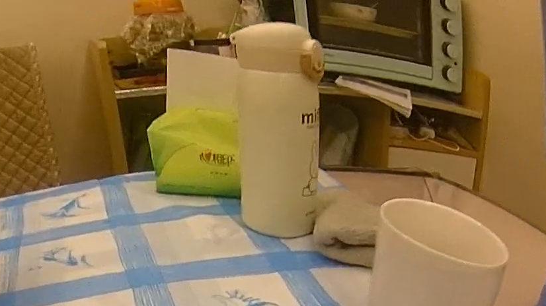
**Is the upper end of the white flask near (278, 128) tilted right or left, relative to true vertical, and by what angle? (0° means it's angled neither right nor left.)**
1 degree right.

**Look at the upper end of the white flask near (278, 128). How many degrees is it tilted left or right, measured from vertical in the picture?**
1 degree left.

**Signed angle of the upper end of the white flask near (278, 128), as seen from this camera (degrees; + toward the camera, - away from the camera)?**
13

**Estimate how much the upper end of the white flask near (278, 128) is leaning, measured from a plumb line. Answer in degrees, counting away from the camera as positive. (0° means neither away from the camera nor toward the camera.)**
0

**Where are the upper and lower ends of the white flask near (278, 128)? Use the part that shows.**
(273, 22) and (276, 236)

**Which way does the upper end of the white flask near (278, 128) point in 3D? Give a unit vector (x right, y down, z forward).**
x=0.05, y=-0.96, z=-0.27

